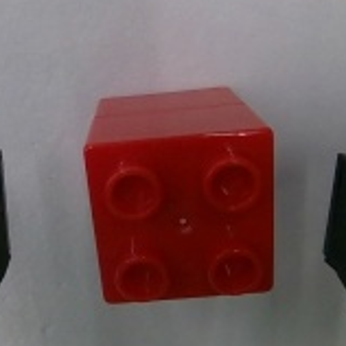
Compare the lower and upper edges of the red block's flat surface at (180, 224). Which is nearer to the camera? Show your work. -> Normal (right, down, forward): (0.11, 0.30, -0.95)
Result: upper
